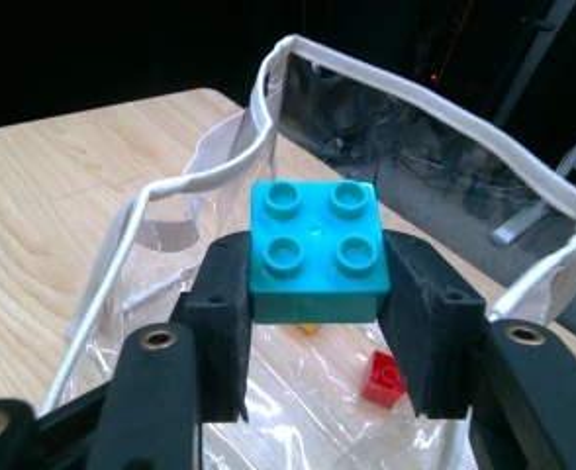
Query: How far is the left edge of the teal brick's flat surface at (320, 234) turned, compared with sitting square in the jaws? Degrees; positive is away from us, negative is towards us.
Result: 1
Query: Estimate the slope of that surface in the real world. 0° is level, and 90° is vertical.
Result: 18°
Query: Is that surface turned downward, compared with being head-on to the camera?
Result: No
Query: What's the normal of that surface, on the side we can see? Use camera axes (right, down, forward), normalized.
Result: (0.00, -0.57, -0.82)
